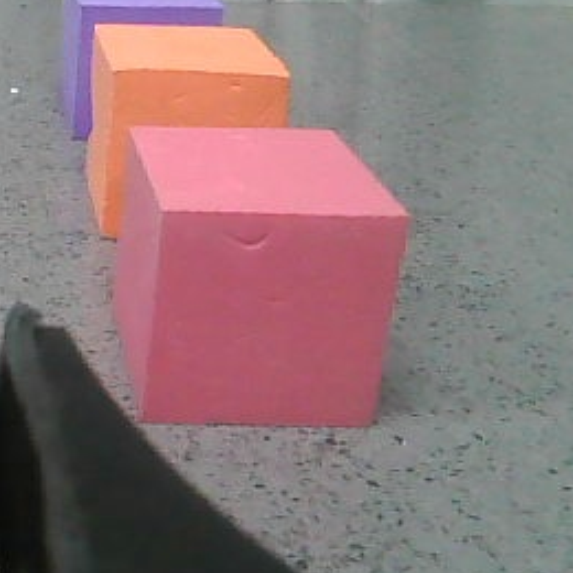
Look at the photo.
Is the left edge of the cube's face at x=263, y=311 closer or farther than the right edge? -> closer
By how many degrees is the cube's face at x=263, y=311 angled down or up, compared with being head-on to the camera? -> down by 30 deg
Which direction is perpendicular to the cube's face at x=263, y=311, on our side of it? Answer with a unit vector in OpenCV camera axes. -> x=0.25, y=0.47, z=-0.85
